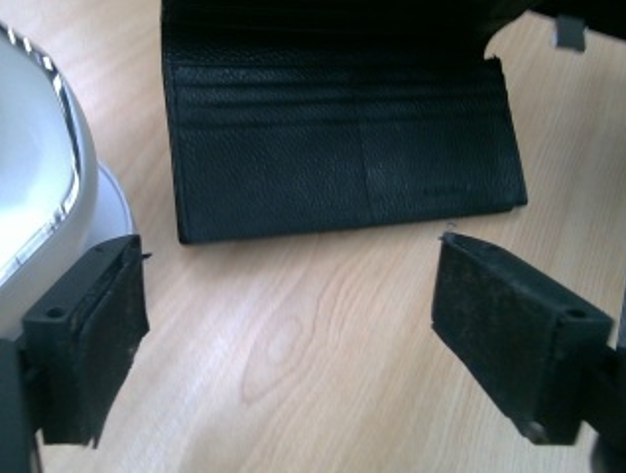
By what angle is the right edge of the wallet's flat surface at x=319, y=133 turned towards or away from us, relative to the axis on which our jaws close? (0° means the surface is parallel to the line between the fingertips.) Away by 12°.
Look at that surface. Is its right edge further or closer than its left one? Further.
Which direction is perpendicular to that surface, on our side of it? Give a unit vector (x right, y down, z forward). (0.35, -0.07, -0.93)
